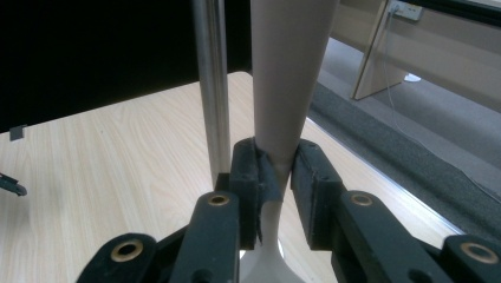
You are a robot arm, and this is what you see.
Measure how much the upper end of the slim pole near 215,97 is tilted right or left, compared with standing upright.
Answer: left by 1 deg
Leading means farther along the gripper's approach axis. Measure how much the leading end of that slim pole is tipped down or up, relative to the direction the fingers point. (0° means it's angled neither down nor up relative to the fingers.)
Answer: down by 67 deg
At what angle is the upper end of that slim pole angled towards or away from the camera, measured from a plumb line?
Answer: away by 2 deg
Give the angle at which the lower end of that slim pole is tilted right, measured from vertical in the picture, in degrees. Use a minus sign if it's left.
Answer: 4
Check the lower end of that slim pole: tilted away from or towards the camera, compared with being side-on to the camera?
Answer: away
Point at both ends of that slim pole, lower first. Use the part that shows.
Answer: 221,183 and 208,0
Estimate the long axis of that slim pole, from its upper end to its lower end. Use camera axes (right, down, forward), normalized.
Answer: (-0.03, 0.76, 0.65)
